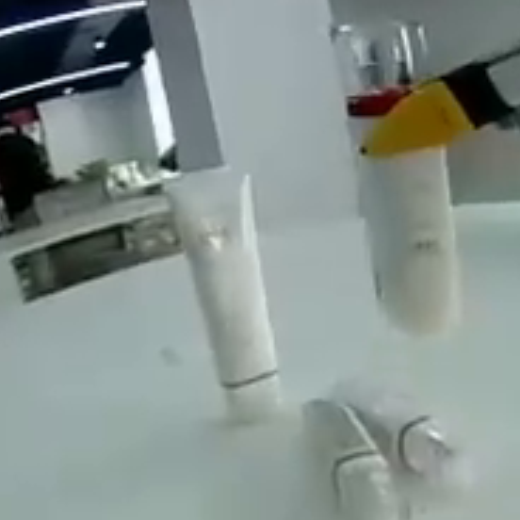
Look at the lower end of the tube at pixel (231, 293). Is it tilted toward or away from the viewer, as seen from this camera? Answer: Away from the viewer
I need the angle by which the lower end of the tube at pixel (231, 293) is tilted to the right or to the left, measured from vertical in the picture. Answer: To the right by 13°
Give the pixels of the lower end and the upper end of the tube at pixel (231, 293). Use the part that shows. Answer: (259, 418) and (203, 169)
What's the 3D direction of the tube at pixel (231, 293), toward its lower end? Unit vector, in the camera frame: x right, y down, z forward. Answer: (0.19, 0.96, 0.19)
